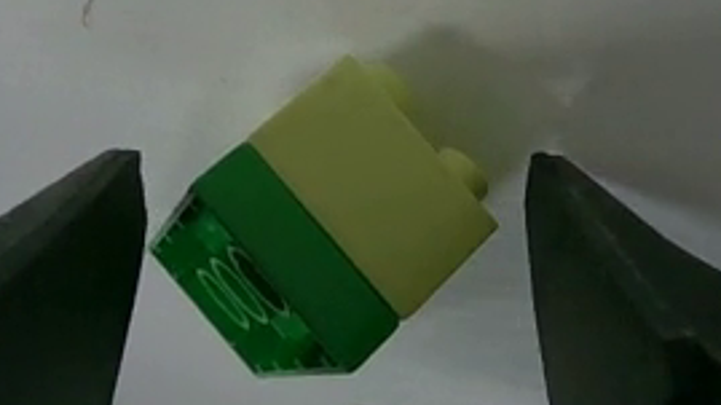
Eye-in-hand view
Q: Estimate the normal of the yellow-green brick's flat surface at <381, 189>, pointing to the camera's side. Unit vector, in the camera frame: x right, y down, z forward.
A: (0.11, -0.13, -0.98)
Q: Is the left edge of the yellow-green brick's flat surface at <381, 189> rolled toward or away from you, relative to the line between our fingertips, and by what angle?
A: 7 deg toward
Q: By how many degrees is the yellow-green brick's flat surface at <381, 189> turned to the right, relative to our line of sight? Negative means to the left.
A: 8
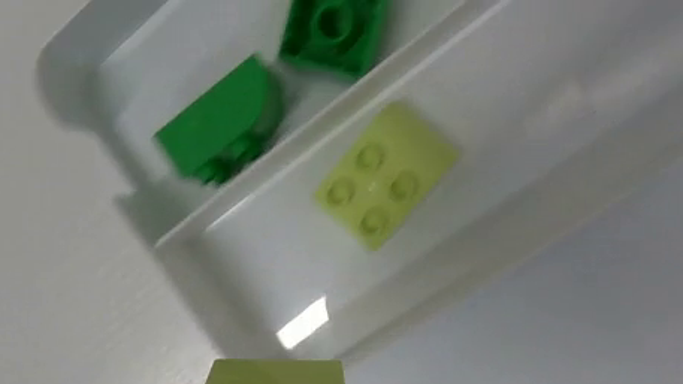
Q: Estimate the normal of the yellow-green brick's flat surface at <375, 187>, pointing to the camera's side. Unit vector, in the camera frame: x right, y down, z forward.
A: (-0.07, -0.02, -1.00)
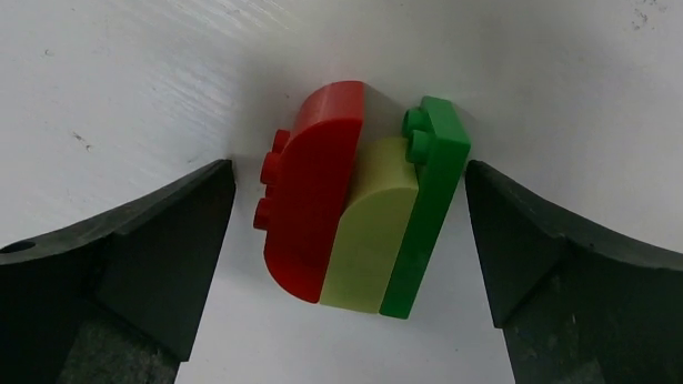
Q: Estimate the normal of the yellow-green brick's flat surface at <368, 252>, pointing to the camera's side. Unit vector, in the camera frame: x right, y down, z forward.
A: (-0.04, 0.55, -0.84)
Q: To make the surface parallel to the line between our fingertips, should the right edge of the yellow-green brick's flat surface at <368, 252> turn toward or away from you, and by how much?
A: Turn it 1 deg toward me
